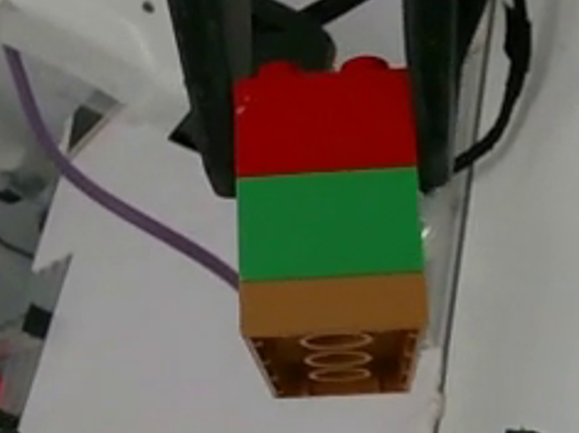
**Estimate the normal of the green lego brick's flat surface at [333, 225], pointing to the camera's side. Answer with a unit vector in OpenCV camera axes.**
[-0.08, -0.32, -0.94]

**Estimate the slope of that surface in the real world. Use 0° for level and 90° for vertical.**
47 degrees

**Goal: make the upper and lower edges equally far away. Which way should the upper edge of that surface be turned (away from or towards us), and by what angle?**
turn it 18 degrees towards us

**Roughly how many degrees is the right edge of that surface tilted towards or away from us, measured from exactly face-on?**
2 degrees towards

